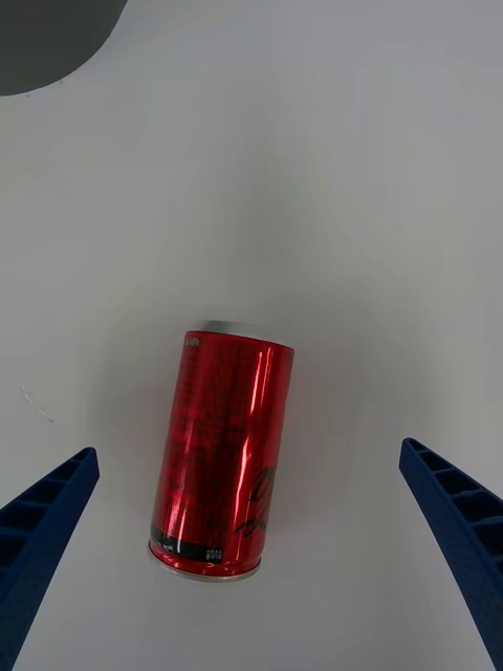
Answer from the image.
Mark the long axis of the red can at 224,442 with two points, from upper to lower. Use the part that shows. 240,323 and 206,578
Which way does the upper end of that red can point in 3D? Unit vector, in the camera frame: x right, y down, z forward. (0.13, -0.98, 0.12)
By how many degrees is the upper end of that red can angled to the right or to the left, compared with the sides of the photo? To the right by 8 deg
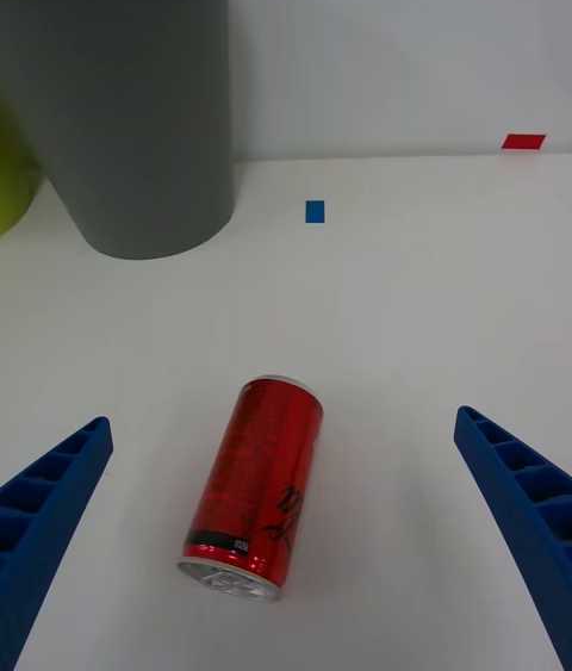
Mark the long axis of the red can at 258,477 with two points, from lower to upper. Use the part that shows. 226,592 and 286,377
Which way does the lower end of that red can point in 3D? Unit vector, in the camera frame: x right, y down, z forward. (-0.23, 0.76, -0.60)
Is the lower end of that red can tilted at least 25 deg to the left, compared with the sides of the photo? No
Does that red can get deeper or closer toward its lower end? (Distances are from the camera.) Closer
